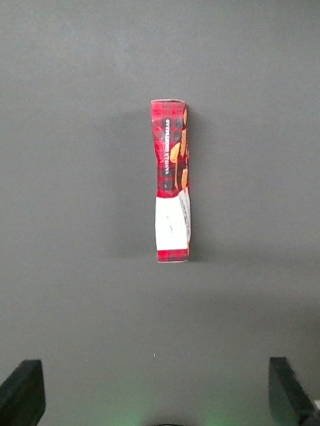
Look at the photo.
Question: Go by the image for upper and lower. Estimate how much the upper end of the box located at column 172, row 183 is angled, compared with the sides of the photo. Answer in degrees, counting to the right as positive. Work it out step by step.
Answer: Ends: upper column 169, row 100; lower column 175, row 262
Result: -2

